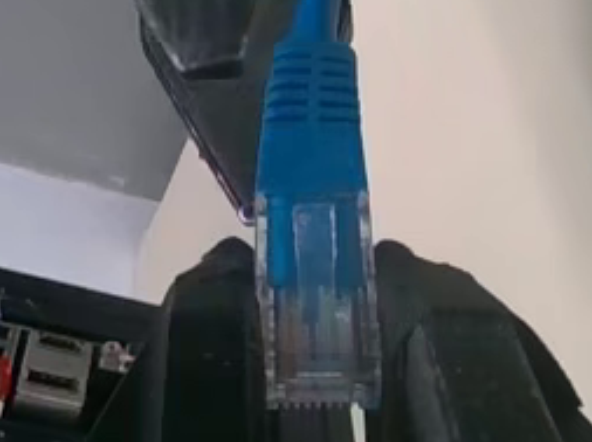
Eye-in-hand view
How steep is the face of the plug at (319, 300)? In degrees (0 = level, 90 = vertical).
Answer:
71 deg.
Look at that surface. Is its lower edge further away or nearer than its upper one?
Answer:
Nearer.
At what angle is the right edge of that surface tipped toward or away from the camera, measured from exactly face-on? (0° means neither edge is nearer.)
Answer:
Away by 3 deg.
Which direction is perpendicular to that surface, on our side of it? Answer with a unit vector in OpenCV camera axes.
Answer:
[0.02, -0.34, -0.94]
